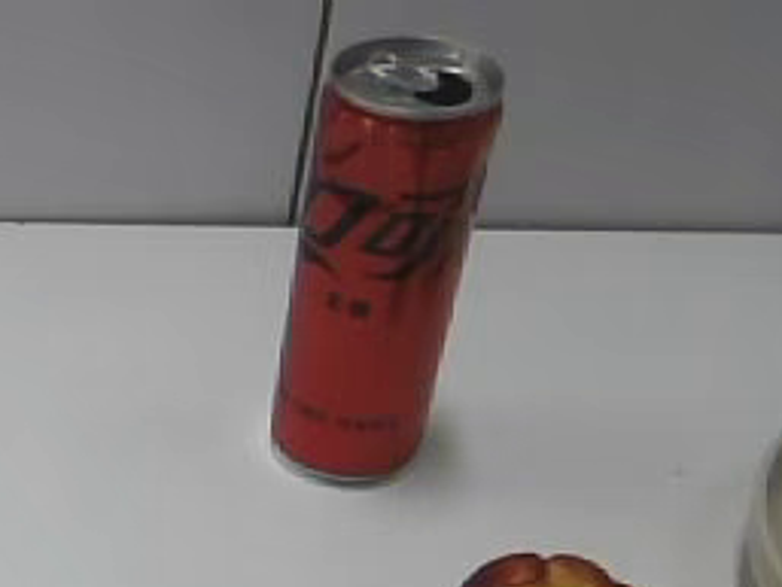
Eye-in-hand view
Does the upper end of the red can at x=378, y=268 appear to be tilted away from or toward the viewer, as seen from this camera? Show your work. Ends: upper x=422, y=38; lower x=338, y=478
Axis, lower to upper (right, down, forward): (0.13, -0.85, -0.51)
Result: Toward the viewer
